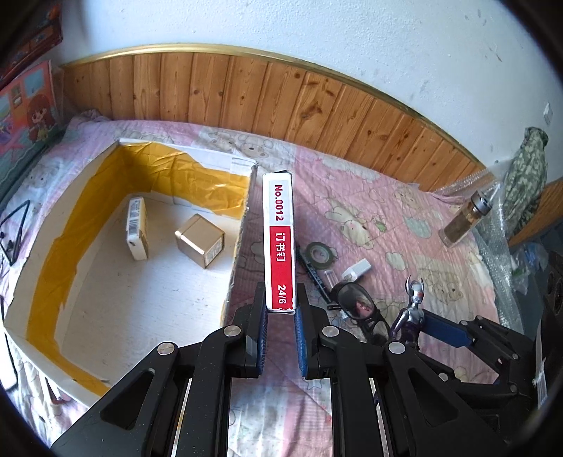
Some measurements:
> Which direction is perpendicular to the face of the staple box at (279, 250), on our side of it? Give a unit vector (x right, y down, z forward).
x=-0.04, y=-0.15, z=-0.99
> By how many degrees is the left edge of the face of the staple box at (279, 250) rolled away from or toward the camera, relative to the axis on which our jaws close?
4° away
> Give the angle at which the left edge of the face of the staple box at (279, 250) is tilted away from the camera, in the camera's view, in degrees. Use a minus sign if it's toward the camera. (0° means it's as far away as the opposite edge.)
3
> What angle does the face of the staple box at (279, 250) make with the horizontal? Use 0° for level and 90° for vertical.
34°
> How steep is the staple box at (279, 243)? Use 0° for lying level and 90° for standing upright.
28°
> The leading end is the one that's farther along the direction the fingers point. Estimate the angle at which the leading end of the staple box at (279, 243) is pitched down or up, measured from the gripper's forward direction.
67° up
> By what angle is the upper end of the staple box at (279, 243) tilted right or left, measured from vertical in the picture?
1° left
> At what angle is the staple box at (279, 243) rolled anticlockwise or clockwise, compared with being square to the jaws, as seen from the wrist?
1° anticlockwise
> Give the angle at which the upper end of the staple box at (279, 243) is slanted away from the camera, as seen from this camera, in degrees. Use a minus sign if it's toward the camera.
6
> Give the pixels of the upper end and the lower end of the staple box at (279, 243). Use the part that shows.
(277, 171) and (280, 315)
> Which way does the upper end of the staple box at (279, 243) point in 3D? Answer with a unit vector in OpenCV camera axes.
x=-0.02, y=-0.99, z=0.15
